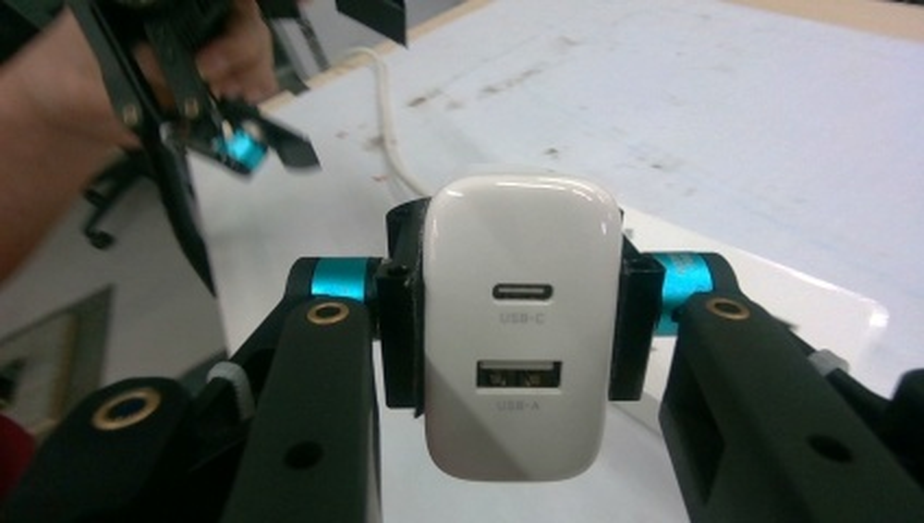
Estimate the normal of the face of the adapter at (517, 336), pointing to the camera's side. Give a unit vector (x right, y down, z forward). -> [-0.04, 0.18, -0.98]
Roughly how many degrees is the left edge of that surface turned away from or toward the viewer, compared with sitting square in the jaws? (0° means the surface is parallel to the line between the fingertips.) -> away by 3 degrees
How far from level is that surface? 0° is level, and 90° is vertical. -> 54 degrees
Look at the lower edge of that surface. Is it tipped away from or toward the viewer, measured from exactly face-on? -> away
